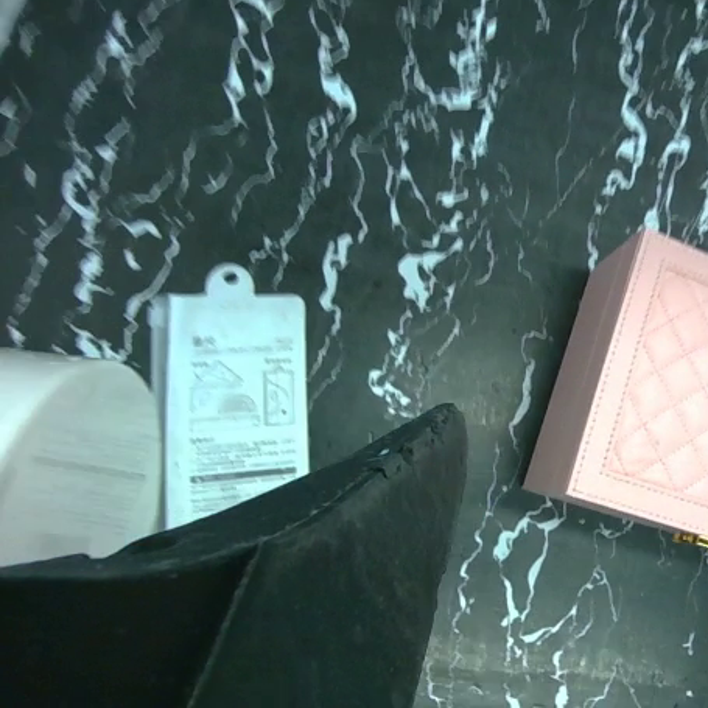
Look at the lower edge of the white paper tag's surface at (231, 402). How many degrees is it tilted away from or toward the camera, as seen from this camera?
7 degrees toward
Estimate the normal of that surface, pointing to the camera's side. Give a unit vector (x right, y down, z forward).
[-0.01, -0.18, -0.98]
